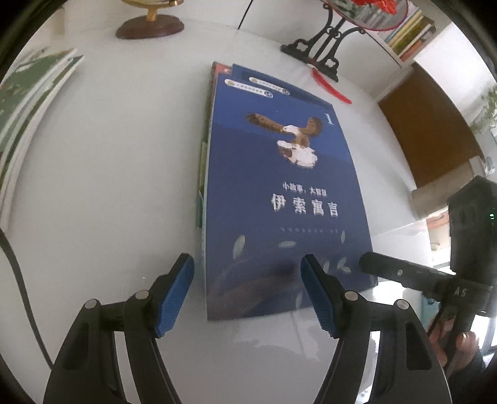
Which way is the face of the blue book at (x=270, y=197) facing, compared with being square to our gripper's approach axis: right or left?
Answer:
Right
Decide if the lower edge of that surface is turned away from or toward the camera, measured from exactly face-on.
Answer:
Toward
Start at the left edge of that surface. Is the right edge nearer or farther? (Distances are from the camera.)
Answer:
Farther
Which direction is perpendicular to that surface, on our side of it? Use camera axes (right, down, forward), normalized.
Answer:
[0.34, -0.37, -0.86]
